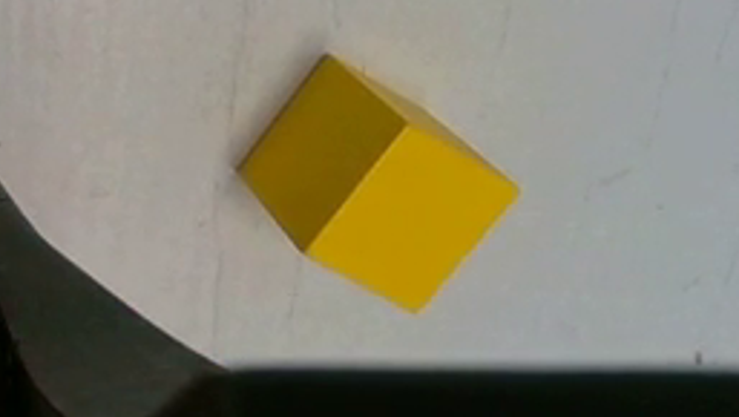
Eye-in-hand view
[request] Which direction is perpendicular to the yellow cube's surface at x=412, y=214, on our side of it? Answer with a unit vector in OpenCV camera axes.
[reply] [0.44, 0.50, -0.75]
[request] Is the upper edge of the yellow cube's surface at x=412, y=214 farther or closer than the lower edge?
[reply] Closer.
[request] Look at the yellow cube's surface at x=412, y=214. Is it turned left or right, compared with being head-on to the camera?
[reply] Right.
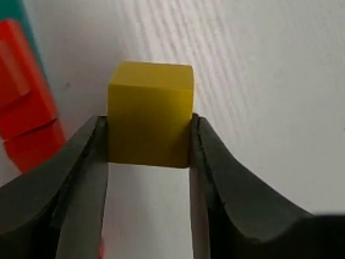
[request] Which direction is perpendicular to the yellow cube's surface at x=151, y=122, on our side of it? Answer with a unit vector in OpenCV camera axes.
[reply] [-0.03, 0.37, -0.93]
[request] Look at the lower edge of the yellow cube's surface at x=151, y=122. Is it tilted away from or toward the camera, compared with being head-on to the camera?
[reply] Away.
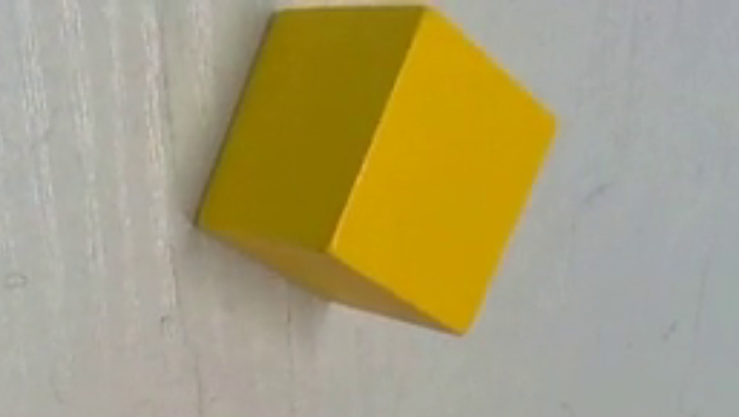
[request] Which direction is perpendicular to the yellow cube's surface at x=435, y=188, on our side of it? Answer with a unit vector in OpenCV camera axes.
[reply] [0.65, 0.10, -0.76]
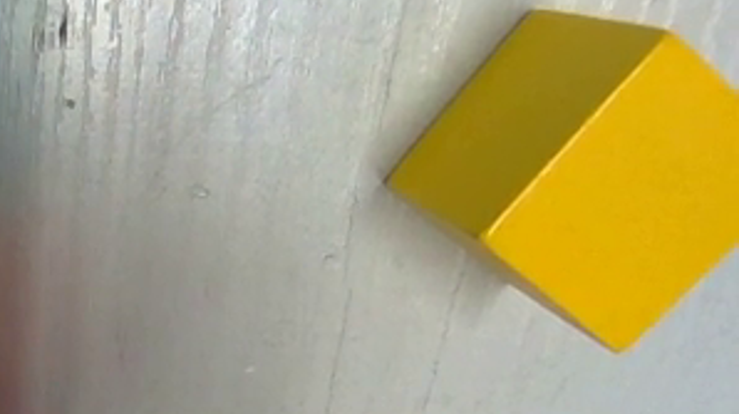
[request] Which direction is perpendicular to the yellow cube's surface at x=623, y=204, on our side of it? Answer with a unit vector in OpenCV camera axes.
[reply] [0.37, 0.26, -0.89]
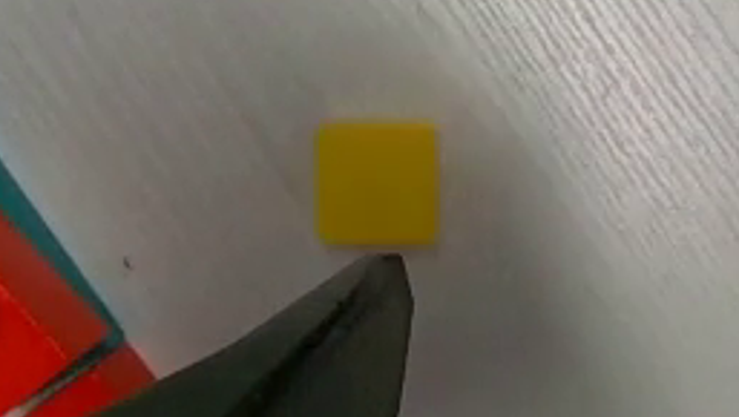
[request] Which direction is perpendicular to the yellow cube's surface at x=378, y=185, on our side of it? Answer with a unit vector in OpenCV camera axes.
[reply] [-0.09, 0.13, -0.99]
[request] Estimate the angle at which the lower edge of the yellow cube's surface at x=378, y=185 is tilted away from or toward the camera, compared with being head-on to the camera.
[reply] 7° away.
